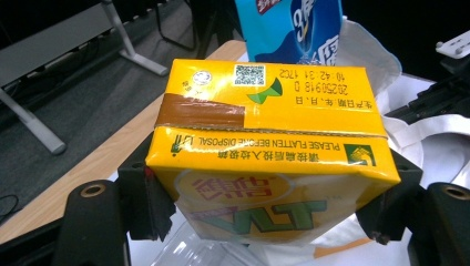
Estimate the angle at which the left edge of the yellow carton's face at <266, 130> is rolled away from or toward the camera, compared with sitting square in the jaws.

Away from the camera by 1°

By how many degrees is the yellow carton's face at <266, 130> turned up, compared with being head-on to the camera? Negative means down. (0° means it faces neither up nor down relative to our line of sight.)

30

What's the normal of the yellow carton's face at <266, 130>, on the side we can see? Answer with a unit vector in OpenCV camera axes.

x=-0.01, y=-0.49, z=-0.87

